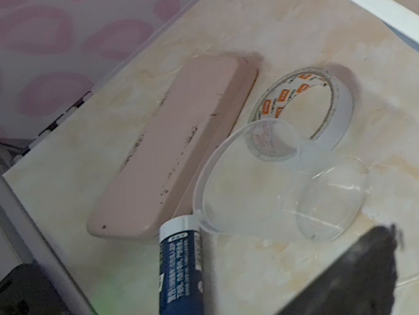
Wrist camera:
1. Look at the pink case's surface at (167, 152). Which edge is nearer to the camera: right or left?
the right edge
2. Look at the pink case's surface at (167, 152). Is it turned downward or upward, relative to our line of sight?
upward
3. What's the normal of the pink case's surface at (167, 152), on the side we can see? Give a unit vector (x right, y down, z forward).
x=-0.65, y=-0.35, z=-0.67
